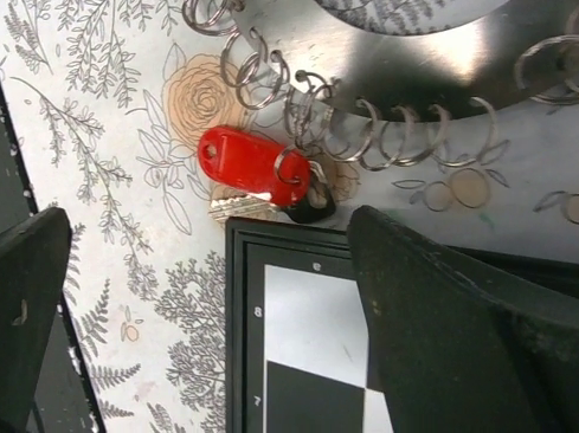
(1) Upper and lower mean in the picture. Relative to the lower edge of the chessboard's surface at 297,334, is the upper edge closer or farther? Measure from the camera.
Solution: Closer
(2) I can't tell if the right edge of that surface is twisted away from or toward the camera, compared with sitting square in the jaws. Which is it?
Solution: Toward
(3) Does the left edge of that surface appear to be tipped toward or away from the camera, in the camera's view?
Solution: Away
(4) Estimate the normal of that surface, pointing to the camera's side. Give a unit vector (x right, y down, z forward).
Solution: (-0.36, 0.24, -0.90)
